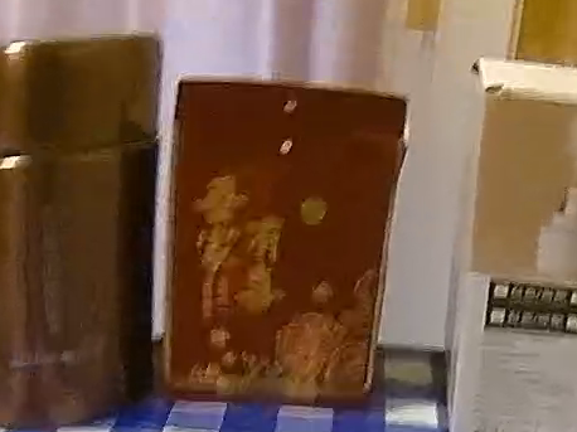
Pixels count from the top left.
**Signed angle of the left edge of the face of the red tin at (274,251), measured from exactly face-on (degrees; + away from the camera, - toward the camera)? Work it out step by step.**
Normal (right, down, forward): (-0.07, 0.22, -0.97)
Result: 5

